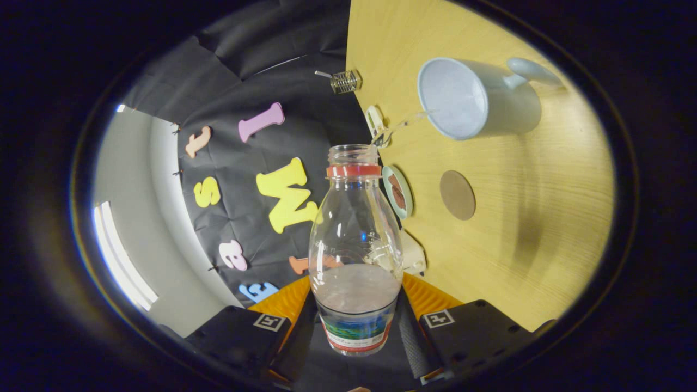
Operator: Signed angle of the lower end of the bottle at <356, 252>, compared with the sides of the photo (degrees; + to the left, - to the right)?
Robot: -3
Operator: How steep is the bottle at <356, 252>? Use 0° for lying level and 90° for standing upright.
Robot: 13 deg
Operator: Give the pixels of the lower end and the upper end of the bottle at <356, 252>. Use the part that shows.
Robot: <361, 356> and <350, 144>
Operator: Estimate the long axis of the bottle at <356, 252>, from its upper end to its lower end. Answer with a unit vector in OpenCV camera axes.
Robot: x=0.04, y=1.00, z=-0.09
